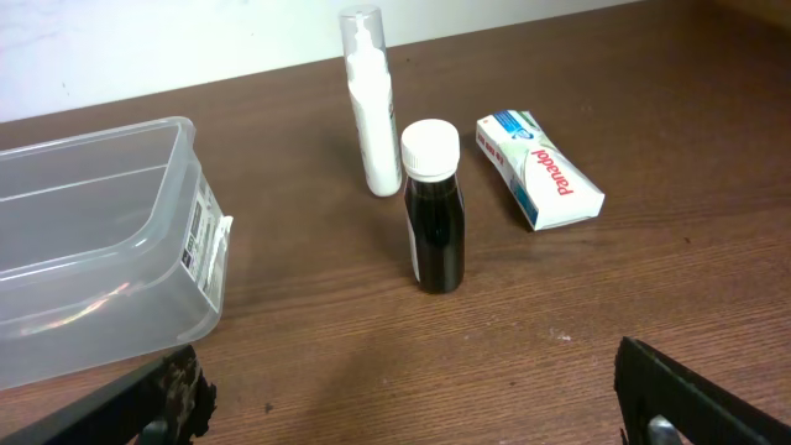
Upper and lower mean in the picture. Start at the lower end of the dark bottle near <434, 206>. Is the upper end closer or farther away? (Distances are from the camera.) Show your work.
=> Ends: upper <427, 119>; lower <441, 292>
Axis, lower to upper (right, down, forward): [-0.12, -0.80, -0.59]
Result: closer
